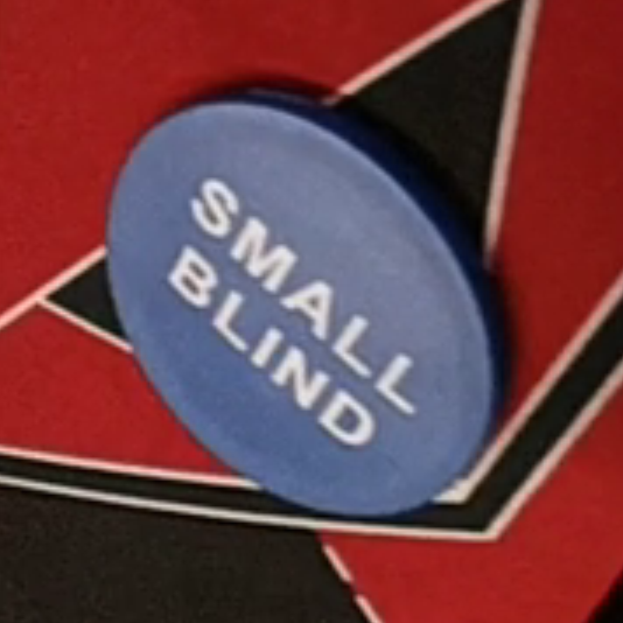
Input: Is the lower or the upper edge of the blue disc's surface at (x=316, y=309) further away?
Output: lower
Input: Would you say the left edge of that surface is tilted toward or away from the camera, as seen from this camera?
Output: away
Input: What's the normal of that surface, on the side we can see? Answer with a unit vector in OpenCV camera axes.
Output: (-0.51, 0.42, -0.75)
